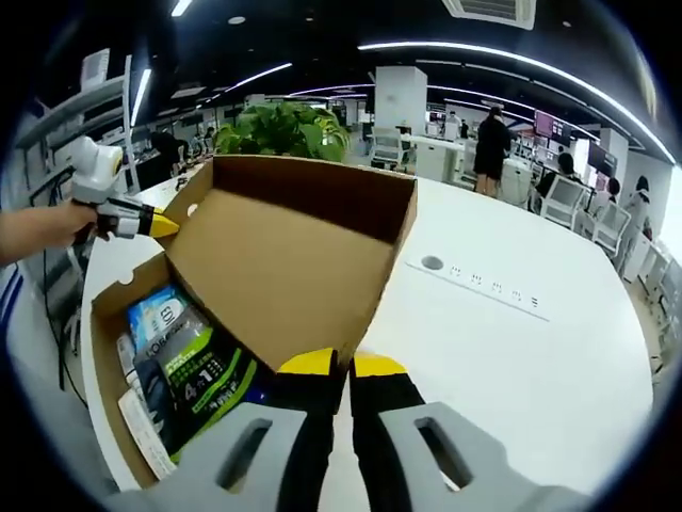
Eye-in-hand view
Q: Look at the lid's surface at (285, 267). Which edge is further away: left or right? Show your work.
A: Normal (right, down, forward): (-0.22, -0.48, -0.85)
Result: Left
